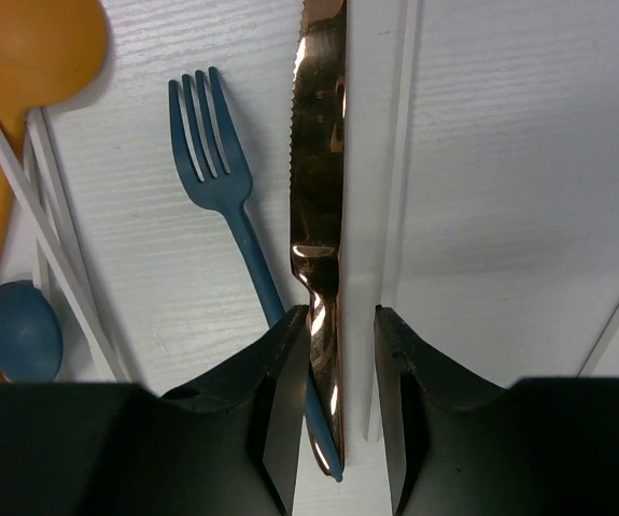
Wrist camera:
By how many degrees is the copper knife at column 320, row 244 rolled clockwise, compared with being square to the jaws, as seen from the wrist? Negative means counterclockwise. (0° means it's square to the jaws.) -1
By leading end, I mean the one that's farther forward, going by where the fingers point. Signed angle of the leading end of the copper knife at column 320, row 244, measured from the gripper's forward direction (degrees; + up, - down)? 59
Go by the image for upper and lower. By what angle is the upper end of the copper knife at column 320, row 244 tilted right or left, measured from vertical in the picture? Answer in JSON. {"direction": "left", "degrees": 2}
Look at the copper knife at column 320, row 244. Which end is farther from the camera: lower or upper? lower
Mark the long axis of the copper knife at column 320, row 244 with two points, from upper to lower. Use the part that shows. column 311, row 0 and column 329, row 480
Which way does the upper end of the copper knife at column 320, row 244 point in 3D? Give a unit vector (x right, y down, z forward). [-0.04, -0.95, -0.31]
